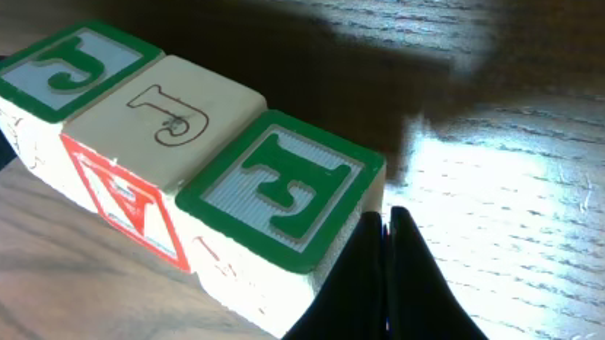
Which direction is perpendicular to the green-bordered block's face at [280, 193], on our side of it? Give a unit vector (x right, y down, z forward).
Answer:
(-0.05, -0.59, -0.81)
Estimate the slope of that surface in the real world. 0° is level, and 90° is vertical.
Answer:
71°
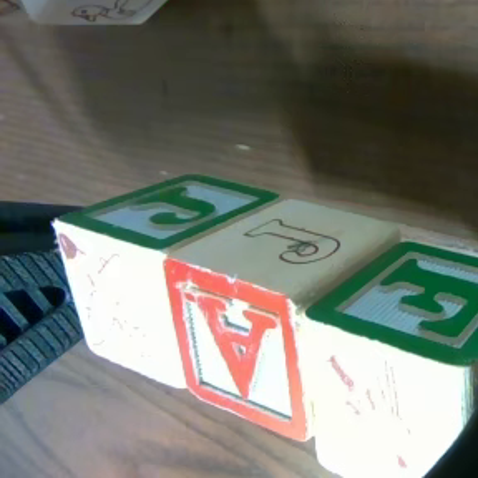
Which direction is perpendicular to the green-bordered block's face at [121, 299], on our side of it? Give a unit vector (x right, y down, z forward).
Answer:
(-0.73, 0.35, -0.58)
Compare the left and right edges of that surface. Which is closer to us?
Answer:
right
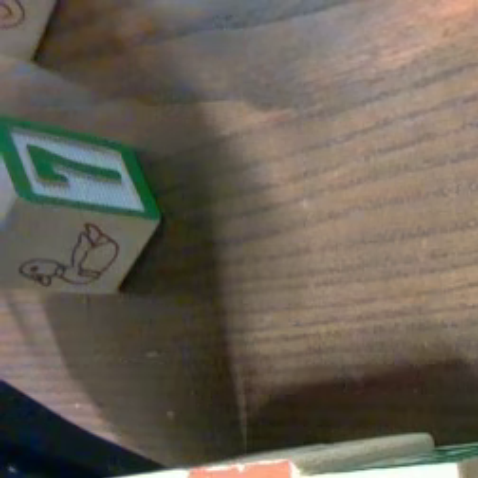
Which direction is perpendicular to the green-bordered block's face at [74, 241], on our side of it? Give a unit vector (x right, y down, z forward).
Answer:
(0.26, 0.68, -0.69)
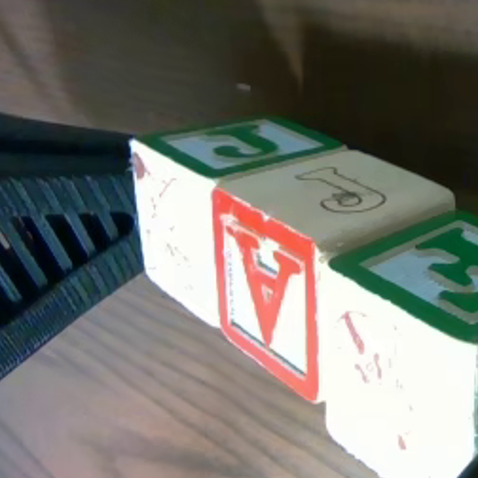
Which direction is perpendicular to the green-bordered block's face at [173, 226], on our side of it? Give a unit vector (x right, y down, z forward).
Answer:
(-0.84, 0.28, -0.47)
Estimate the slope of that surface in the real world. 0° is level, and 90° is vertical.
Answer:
5°
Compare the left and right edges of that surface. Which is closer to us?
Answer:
right
